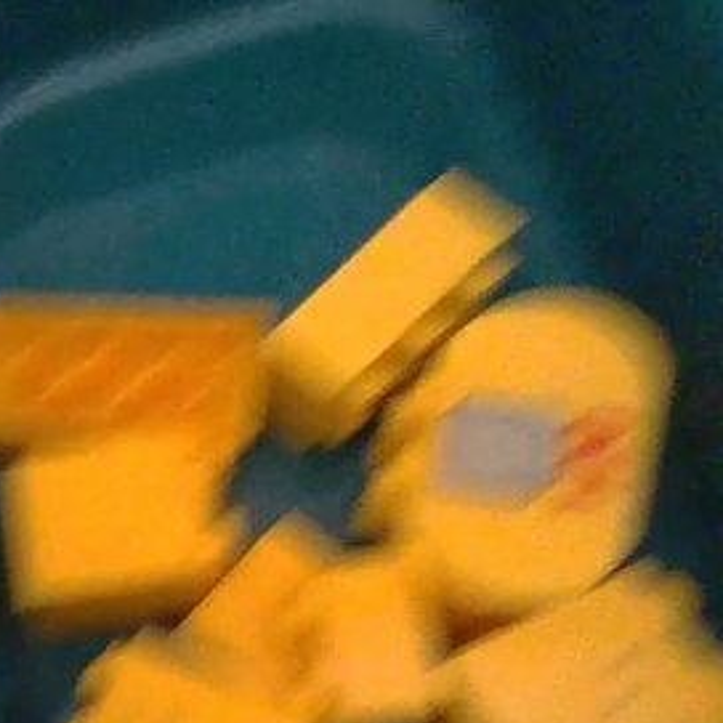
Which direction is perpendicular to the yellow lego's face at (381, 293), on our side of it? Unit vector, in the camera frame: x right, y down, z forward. [0.17, -0.43, -0.89]
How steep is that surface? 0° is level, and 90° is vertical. 2 deg
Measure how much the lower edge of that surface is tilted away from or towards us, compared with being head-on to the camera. towards by 29 deg
